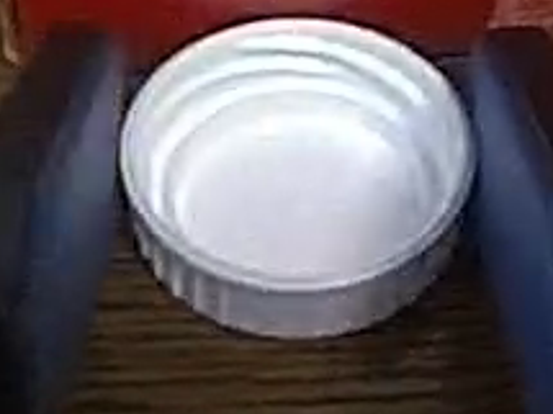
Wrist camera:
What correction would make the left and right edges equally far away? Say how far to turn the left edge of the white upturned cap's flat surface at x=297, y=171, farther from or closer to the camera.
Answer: Turn it 3° farther from the camera
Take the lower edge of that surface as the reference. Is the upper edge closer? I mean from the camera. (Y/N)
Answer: N
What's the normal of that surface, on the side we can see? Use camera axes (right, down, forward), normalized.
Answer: x=0.03, y=-0.36, z=-0.93
